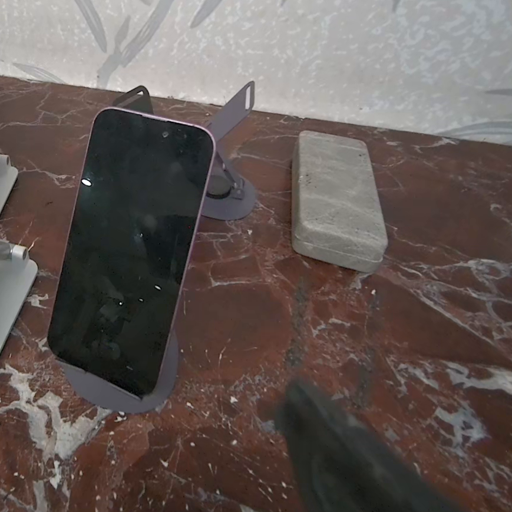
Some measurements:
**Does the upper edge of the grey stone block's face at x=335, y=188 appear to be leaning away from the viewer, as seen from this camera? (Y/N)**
Y

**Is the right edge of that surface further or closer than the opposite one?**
Further

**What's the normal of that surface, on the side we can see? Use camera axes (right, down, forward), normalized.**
(0.24, -0.68, -0.69)

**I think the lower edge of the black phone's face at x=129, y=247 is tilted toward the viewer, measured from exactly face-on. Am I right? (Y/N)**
N

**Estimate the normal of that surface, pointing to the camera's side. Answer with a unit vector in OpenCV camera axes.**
(0.07, 0.18, -0.98)

